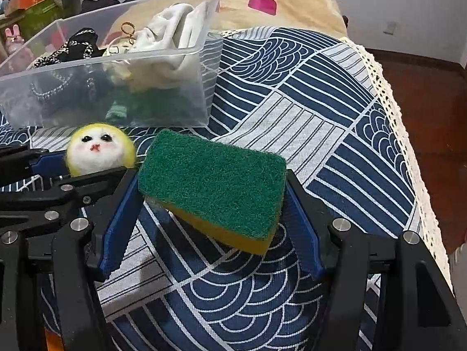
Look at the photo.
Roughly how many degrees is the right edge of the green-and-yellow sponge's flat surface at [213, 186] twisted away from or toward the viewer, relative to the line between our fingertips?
toward by 12 degrees
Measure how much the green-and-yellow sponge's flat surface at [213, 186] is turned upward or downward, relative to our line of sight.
up by 18 degrees
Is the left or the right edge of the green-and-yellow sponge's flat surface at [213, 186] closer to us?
right
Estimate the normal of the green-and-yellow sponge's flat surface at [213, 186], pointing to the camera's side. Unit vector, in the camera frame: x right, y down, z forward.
x=-0.11, y=-0.35, z=-0.93
